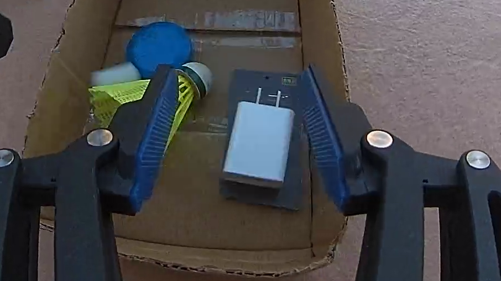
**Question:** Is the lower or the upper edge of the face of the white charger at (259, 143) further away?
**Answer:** The upper edge.

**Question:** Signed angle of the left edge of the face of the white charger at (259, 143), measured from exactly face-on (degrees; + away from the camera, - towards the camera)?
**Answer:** -4

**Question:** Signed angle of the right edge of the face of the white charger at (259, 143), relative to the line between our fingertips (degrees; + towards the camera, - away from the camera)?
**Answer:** 0

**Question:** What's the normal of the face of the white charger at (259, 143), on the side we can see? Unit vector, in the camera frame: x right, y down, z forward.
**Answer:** [0.04, -0.28, -0.96]

